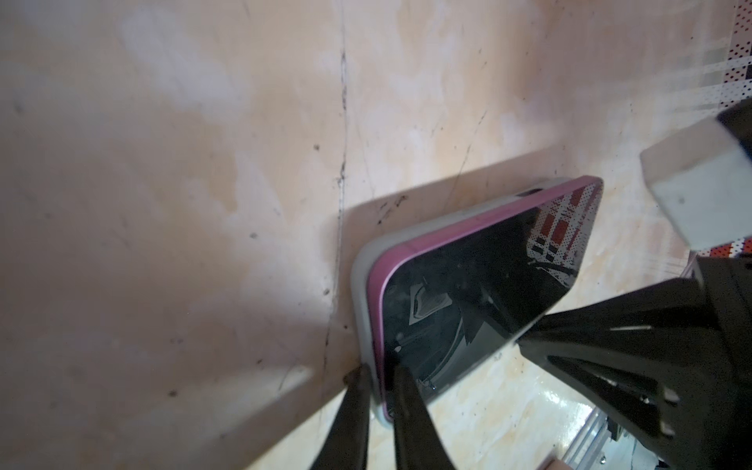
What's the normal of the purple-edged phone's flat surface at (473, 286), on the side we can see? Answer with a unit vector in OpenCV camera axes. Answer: [0.50, 0.30, -0.81]
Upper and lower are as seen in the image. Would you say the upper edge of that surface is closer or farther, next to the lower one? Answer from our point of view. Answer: closer
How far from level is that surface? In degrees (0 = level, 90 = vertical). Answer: 6 deg
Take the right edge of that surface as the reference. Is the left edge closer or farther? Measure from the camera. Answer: closer
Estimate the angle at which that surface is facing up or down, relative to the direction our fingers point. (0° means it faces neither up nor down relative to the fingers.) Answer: 7 deg up
